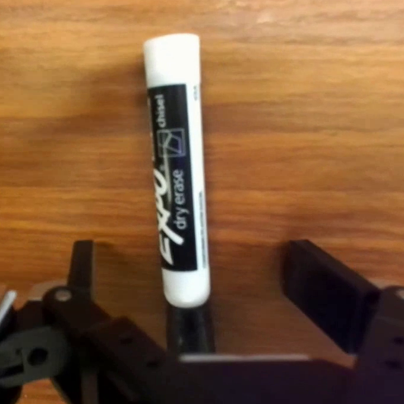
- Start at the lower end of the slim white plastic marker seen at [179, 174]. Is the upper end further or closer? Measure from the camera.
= Closer
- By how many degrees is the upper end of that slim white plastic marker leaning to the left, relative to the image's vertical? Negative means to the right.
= 3
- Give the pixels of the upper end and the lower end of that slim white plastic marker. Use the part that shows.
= [171, 34] and [186, 308]
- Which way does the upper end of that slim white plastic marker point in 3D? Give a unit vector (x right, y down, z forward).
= [-0.04, -0.96, -0.26]
